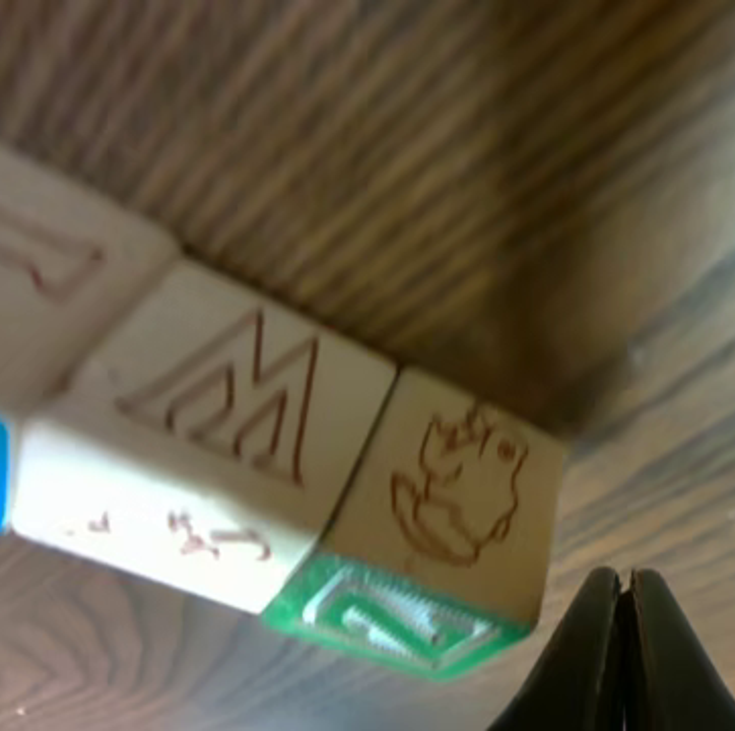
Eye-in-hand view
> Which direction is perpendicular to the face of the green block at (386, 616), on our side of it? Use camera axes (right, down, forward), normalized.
(-0.30, 0.65, -0.70)
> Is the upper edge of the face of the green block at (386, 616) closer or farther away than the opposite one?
Closer
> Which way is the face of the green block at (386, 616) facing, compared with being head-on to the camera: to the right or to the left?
Left
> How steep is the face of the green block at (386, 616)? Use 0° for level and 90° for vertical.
5 degrees
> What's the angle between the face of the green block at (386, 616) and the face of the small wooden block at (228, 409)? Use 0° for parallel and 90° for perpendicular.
82 degrees
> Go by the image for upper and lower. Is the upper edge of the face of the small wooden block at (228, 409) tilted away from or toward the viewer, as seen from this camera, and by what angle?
27 degrees away
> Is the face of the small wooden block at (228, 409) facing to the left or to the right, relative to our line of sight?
Right
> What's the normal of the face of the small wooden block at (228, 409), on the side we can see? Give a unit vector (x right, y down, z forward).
(0.34, -0.49, -0.80)
